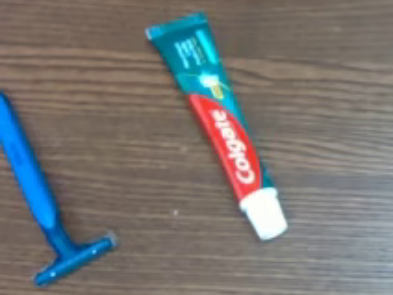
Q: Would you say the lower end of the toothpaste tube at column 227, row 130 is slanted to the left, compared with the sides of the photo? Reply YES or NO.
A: NO
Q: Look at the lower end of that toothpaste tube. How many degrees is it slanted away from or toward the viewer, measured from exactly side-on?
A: Toward the viewer by 26°
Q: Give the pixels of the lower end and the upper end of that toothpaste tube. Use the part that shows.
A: column 275, row 236 and column 176, row 19
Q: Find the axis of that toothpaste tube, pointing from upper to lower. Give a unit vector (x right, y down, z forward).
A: [0.34, 0.84, -0.42]
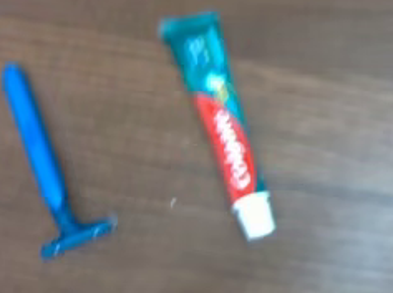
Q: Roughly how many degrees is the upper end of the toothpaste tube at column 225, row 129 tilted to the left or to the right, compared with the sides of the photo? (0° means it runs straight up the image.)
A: To the left by 19°
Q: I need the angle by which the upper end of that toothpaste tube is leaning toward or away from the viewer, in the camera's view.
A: Away from the viewer by 21°
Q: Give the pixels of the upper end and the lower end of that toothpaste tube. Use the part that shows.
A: column 186, row 14 and column 262, row 236
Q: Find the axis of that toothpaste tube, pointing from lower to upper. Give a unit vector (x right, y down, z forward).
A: [-0.28, -0.90, 0.33]
